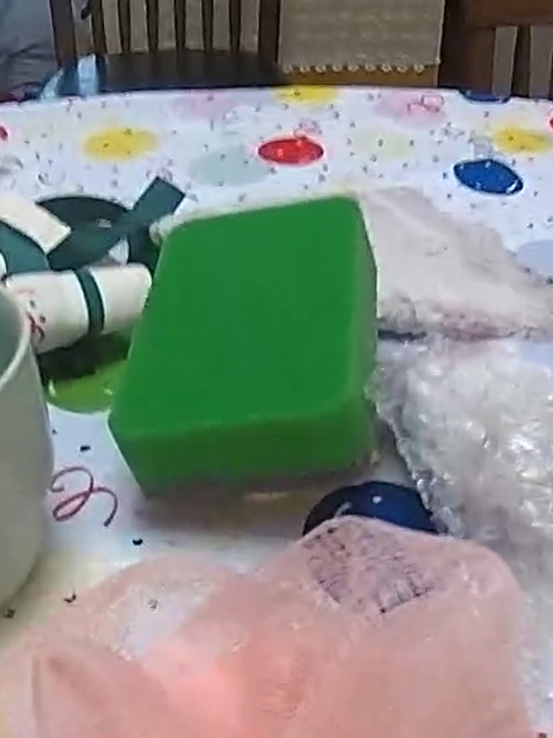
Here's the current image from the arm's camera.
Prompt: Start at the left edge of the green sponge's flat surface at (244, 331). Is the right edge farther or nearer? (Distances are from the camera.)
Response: Nearer.

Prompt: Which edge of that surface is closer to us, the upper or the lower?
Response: The lower edge.

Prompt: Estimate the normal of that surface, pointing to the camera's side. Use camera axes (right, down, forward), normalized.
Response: [-0.22, -0.74, -0.64]

